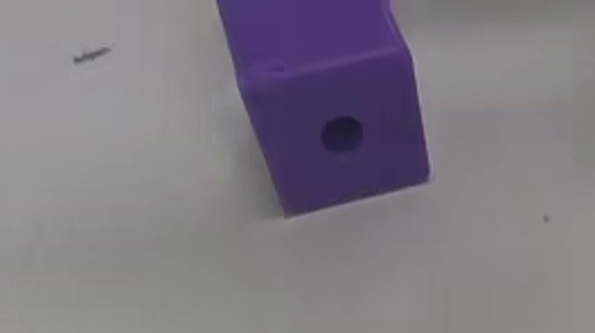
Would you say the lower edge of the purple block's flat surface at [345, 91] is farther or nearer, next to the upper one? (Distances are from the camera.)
farther
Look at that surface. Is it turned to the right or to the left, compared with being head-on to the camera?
right
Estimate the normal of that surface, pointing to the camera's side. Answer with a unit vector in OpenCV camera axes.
(0.16, 0.64, -0.76)
